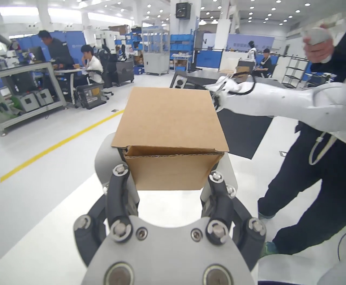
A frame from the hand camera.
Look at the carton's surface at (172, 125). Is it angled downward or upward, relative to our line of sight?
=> Up
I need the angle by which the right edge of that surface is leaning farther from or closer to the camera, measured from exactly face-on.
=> 5 degrees farther
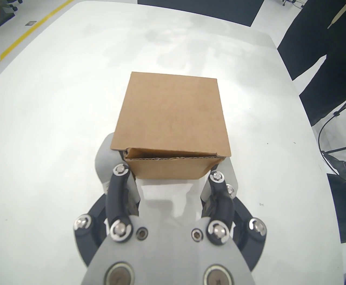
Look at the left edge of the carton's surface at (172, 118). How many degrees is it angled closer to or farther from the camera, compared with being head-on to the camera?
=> 5 degrees closer
